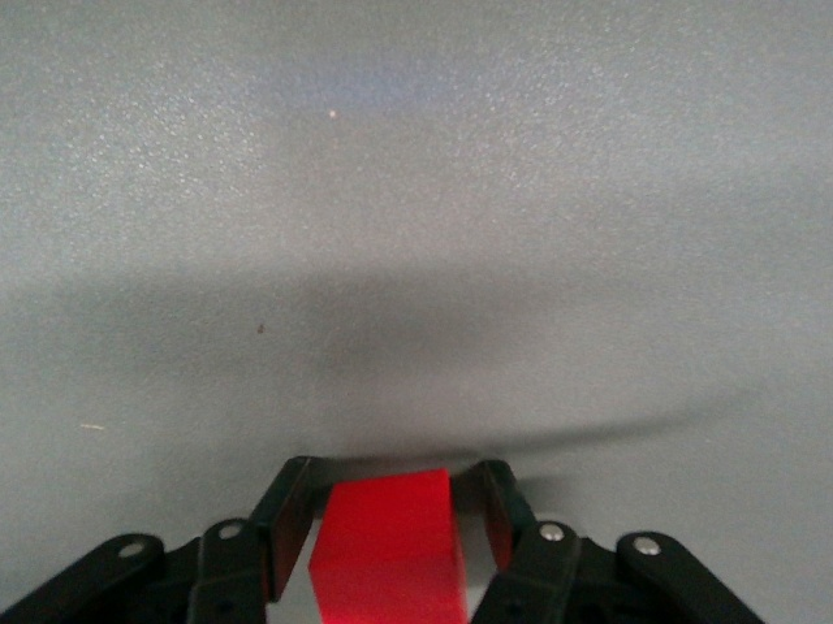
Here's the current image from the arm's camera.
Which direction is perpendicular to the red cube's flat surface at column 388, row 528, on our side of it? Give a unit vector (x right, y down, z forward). (-0.15, -0.96, -0.25)
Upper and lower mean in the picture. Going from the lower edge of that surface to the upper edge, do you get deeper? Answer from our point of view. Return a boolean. true
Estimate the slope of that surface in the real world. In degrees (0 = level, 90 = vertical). 87°
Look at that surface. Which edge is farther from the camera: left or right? left
